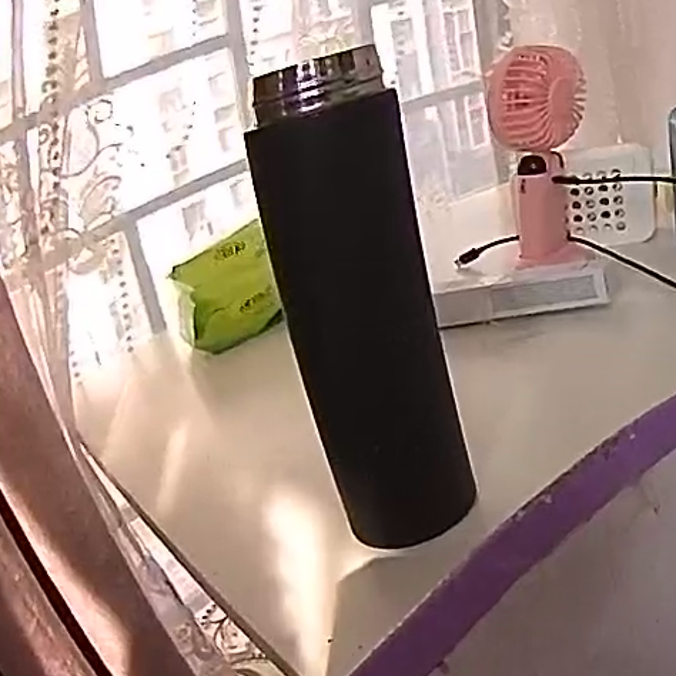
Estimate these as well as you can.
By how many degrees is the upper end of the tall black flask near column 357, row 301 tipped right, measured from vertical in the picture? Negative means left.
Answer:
-13
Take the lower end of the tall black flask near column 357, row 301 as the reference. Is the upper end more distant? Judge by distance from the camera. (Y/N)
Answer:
N
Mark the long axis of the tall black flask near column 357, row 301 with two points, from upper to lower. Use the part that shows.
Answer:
column 314, row 57 and column 423, row 544
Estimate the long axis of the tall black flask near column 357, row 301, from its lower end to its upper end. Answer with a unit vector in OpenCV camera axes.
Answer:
x=-0.27, y=-0.92, z=-0.29
